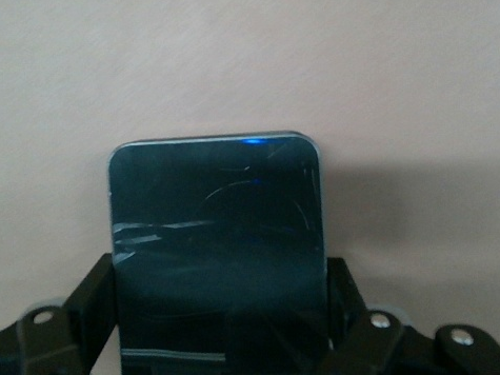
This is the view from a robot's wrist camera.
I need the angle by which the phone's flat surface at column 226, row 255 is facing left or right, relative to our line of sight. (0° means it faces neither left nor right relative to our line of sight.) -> 7 deg left
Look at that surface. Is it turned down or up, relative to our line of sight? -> down
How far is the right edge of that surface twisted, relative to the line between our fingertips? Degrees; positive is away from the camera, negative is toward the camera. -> -4
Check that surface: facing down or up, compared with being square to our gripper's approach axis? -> up
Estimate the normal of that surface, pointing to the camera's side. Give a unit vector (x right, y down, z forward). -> x=-0.07, y=0.12, z=-0.99
